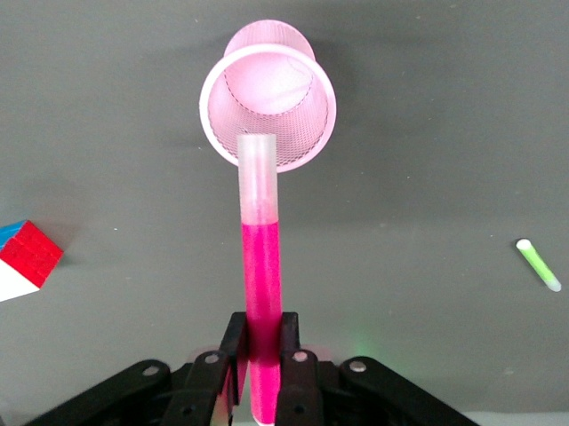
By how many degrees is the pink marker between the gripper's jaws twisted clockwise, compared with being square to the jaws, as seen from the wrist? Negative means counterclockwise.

0

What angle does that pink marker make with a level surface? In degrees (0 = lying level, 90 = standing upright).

30 degrees

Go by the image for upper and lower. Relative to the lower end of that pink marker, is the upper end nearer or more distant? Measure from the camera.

nearer

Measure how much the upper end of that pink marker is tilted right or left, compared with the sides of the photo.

2 degrees left

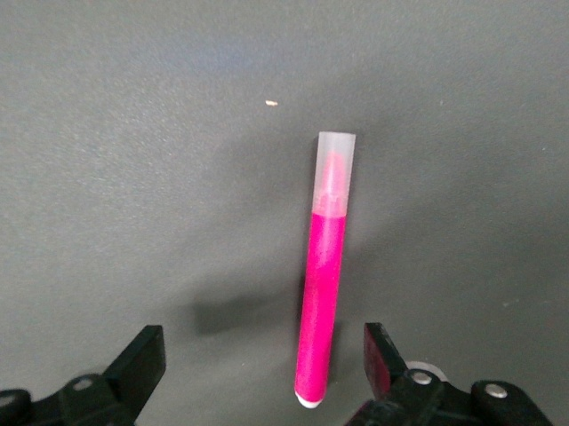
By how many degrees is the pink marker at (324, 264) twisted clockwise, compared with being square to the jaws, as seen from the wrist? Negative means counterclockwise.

6

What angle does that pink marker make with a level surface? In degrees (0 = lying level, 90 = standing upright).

4 degrees

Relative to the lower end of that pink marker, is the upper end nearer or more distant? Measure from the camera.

nearer

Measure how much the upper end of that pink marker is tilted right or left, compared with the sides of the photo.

6 degrees right

